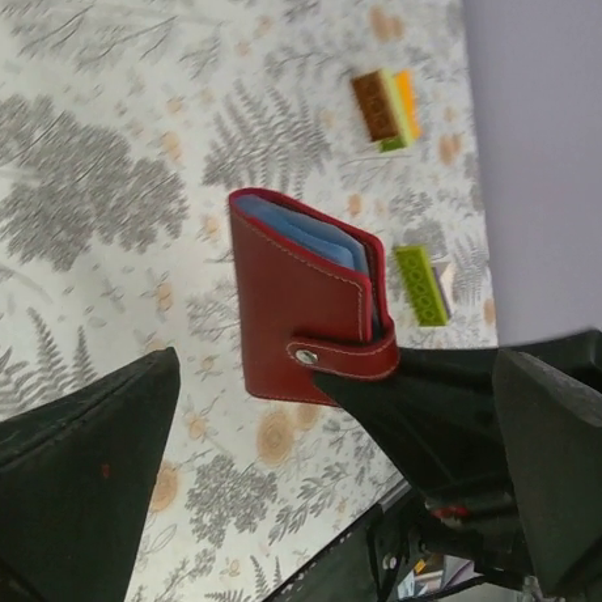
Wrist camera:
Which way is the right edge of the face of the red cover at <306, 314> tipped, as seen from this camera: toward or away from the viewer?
Toward the viewer

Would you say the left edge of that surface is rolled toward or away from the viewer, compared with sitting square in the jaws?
Away from the viewer

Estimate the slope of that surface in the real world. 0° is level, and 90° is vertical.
89 degrees

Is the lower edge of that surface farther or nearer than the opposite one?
Farther

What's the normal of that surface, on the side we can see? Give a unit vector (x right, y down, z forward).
[-0.49, 0.54, -0.68]

